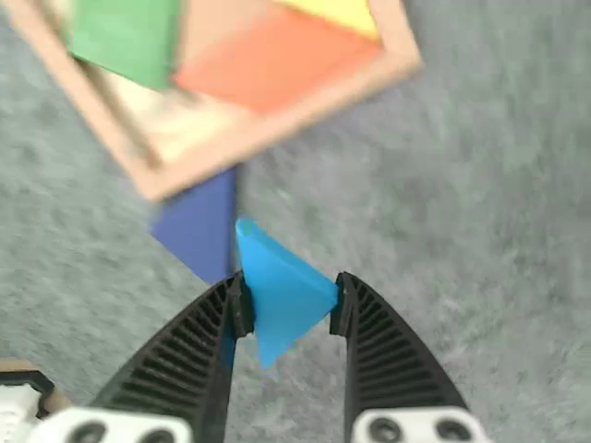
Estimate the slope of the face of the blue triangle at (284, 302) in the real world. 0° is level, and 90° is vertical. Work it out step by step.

Normal (right, down, forward): (-0.18, 0.42, -0.89)
Up: (-0.01, 0.45, -0.89)
Result: 10°

